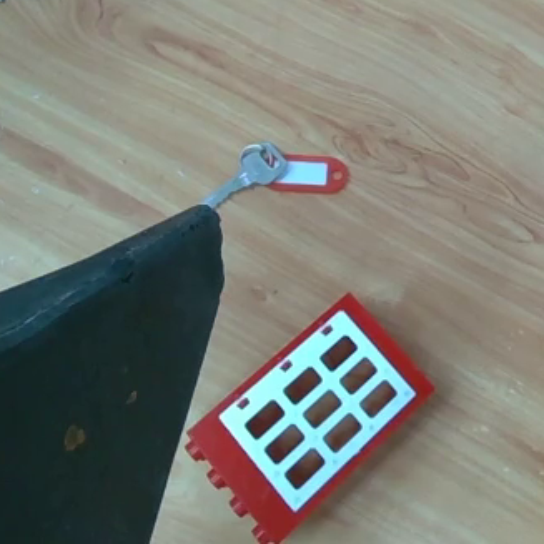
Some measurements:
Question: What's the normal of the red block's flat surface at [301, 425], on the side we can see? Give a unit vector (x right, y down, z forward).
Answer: [-0.10, -0.23, -0.97]

